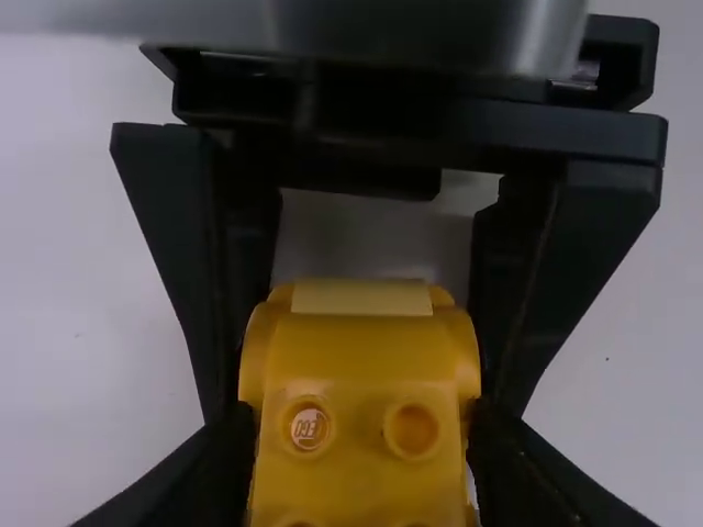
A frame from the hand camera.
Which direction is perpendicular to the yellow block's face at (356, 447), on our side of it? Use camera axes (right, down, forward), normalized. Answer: x=-0.01, y=-0.17, z=-0.99
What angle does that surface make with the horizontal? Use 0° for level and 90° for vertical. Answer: 14°
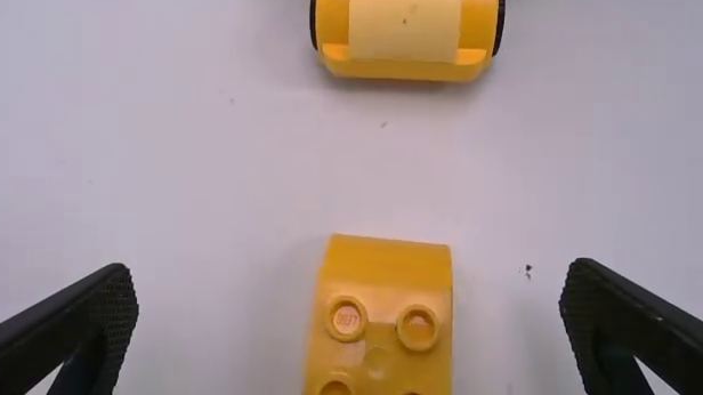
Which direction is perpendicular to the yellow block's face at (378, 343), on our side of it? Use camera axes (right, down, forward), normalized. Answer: x=-0.08, y=-0.31, z=-0.95
